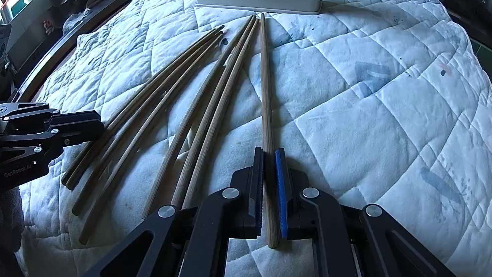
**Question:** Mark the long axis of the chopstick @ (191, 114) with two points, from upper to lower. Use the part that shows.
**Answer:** (251, 15) and (143, 218)

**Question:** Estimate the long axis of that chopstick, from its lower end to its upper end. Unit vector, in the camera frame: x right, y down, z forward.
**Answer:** (0.29, -0.85, 0.44)

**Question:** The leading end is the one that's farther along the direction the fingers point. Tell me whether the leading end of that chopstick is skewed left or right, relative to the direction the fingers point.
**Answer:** right

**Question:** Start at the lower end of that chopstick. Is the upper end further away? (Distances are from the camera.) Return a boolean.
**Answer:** true

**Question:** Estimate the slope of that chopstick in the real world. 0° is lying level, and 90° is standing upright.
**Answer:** 1 degree

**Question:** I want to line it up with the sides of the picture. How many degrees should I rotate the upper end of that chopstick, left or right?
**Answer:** turn it left by 28 degrees

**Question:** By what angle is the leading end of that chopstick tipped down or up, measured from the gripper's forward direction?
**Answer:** up by 36 degrees

